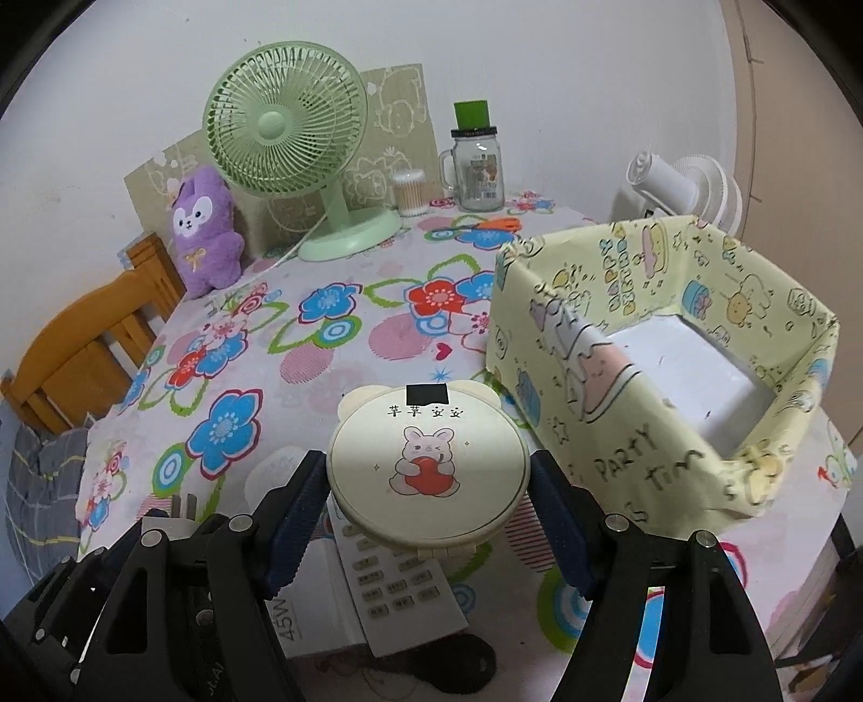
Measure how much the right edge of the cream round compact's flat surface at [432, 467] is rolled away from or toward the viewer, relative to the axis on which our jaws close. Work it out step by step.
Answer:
Normal (right, down, forward): (0.02, -0.82, -0.57)
Line between the fingertips: (1.00, 0.00, 0.01)
Result: 1° away.
